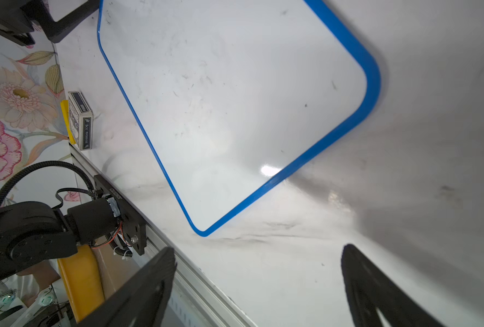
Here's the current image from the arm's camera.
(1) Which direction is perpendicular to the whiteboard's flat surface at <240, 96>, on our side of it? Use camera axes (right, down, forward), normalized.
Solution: (-0.62, 0.23, -0.75)
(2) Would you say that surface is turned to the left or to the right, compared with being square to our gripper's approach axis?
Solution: to the left
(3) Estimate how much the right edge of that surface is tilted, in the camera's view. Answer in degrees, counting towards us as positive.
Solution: 39
